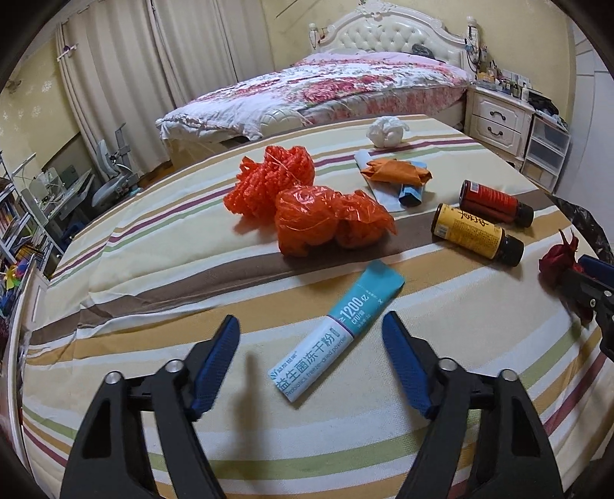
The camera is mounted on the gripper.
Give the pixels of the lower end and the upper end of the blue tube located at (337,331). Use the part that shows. (278,390) and (393,268)
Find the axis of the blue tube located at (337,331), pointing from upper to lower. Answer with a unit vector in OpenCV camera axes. [-0.70, 0.57, -0.44]
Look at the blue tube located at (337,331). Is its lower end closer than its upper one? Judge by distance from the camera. yes
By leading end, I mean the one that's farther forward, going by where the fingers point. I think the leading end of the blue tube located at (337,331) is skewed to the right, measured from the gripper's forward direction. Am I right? yes
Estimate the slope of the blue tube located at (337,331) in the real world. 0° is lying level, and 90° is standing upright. 4 degrees
